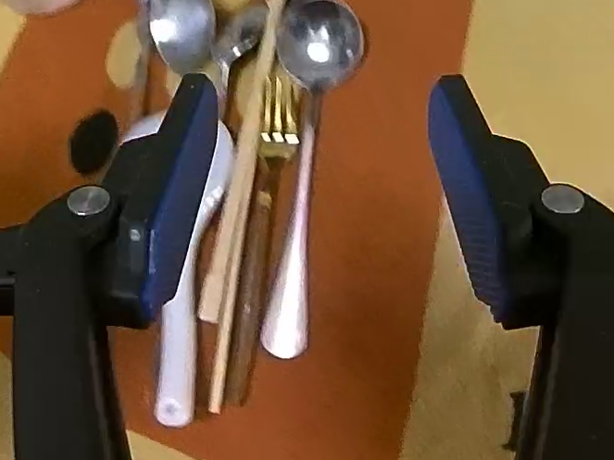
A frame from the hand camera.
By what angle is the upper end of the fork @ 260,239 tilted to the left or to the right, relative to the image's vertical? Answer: To the right by 9°.
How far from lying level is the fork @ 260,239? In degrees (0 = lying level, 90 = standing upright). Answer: 0°.
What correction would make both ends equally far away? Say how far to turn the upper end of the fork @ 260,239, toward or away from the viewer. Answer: Turn it toward the viewer by 9°.
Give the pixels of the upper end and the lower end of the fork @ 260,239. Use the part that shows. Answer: 287,72 and 233,404
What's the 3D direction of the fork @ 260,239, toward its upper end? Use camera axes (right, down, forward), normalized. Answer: x=0.13, y=-0.98, z=0.18
